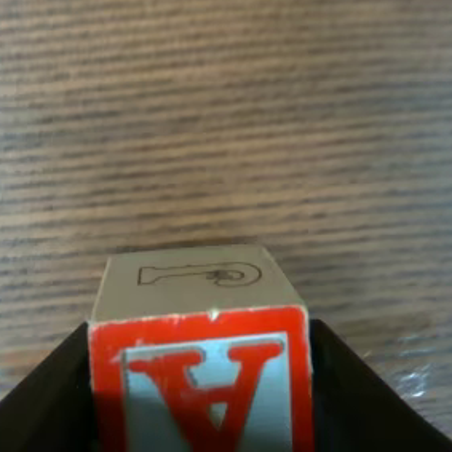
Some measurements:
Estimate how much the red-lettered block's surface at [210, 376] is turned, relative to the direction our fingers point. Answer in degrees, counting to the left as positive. -4
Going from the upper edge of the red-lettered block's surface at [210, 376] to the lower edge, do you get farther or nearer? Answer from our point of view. farther
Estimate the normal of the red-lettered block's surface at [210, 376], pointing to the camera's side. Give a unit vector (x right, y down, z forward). x=0.09, y=0.20, z=-0.98
